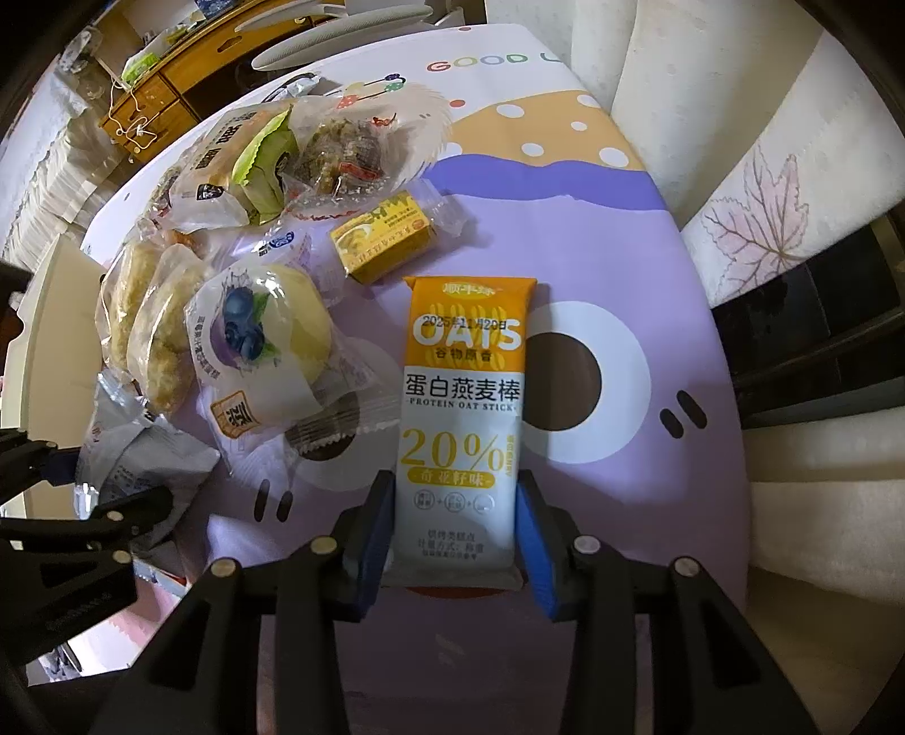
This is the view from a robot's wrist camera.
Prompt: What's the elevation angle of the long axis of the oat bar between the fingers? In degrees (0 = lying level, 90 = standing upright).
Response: 0°

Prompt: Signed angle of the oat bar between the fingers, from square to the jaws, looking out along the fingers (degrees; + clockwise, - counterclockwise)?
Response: 5

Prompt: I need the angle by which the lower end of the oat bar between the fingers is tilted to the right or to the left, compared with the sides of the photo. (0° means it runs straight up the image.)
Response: left by 5°

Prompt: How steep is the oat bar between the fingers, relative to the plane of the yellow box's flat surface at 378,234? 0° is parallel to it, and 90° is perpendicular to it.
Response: 6°

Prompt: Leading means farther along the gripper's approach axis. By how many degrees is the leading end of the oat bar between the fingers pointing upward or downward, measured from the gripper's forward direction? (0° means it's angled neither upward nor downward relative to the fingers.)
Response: up by 66°

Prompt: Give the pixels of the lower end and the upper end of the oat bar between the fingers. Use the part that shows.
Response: 447,595 and 473,272

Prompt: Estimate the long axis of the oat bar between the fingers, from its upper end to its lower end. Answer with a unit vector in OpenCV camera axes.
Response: x=-0.08, y=0.97, z=-0.21

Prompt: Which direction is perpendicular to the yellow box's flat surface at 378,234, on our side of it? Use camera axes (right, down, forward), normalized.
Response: x=-0.13, y=-0.12, z=-0.98

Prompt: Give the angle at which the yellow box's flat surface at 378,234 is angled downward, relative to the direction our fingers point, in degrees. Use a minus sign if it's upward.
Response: -18

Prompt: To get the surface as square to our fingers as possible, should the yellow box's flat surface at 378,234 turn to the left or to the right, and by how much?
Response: turn it right by 8°

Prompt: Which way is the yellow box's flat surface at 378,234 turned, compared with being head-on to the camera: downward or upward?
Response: up

